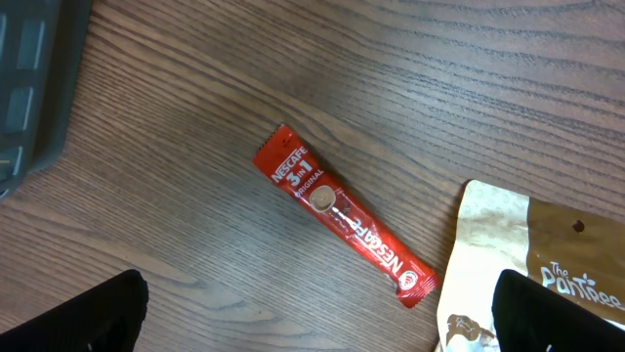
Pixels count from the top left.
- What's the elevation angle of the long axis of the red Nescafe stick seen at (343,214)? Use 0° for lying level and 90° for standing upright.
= 1 degree
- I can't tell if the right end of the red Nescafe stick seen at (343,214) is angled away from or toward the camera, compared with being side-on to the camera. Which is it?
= away
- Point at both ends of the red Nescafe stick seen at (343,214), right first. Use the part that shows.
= (430,292) and (264,143)
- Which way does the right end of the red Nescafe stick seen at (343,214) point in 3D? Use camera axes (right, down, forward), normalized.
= (0.74, 0.67, 0.11)
